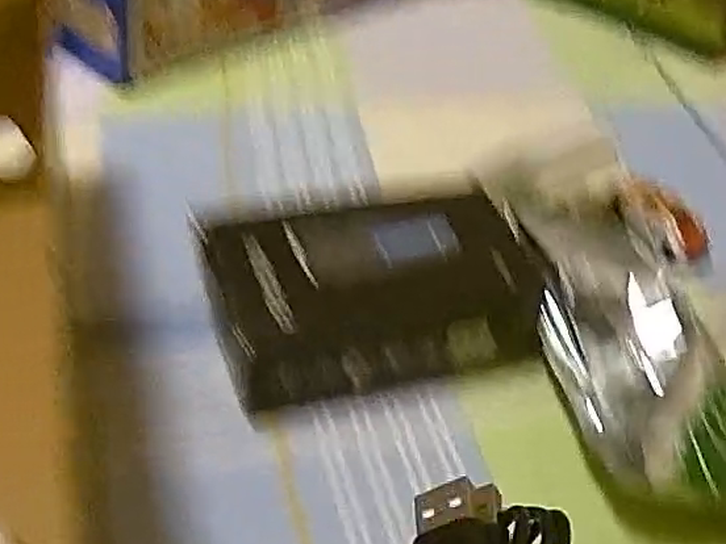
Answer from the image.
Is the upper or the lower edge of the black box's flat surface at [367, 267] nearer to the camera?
the lower edge
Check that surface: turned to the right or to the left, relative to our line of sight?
to the right
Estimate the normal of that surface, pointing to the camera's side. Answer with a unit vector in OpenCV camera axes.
x=0.10, y=-0.74, z=-0.66
